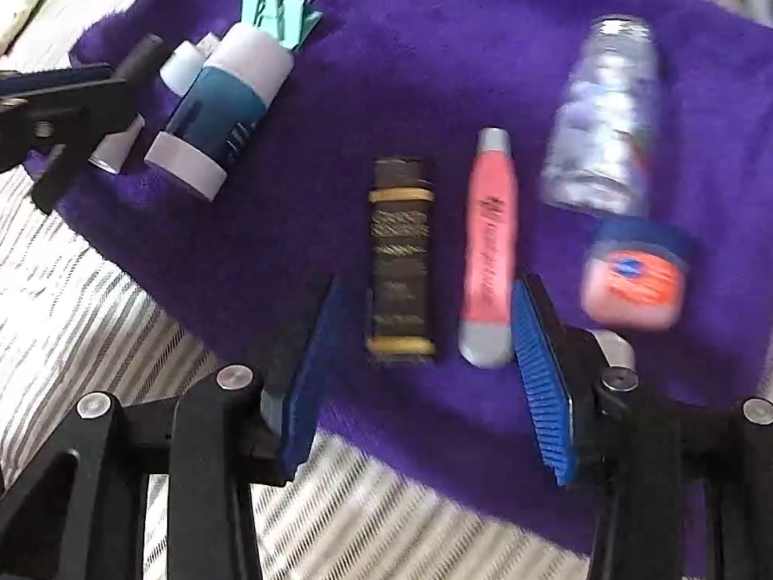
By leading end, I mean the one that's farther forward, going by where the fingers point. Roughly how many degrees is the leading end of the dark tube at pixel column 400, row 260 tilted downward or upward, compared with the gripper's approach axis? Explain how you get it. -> Ends: upper column 400, row 158; lower column 402, row 362
Axis, lower to upper (right, down, forward): [0.00, -0.98, 0.20]
Fingers: [0.08, -0.50, 0.86]
Result: up by 49 degrees
